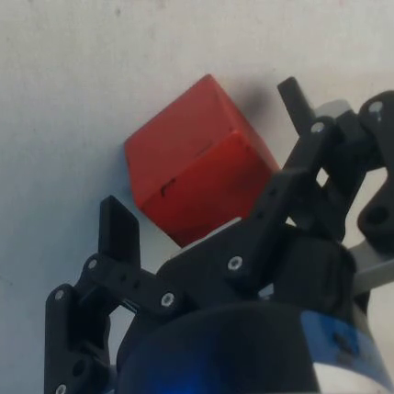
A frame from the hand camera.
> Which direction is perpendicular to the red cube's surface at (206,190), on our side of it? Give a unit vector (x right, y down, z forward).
x=0.16, y=0.55, z=-0.82
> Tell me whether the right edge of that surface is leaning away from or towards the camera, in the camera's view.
Away from the camera
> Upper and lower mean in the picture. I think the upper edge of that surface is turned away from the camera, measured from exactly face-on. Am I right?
No
